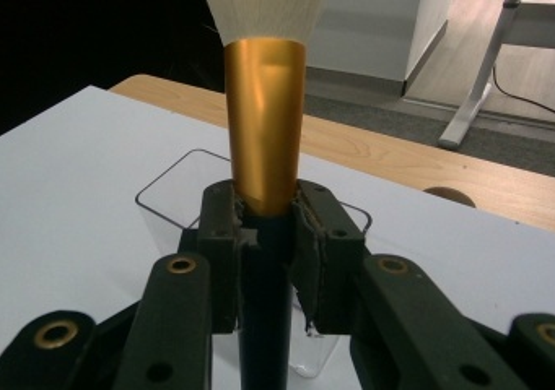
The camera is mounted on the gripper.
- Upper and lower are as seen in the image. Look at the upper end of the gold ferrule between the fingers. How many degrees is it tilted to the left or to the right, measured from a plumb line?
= 5 degrees to the right
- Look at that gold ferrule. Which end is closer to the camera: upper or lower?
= the upper end
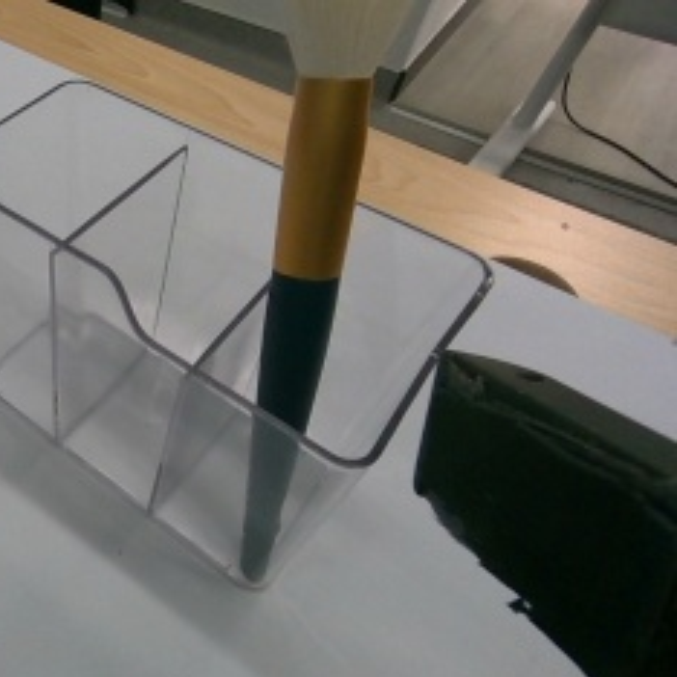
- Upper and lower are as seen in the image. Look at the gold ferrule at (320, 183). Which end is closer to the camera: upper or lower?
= the upper end
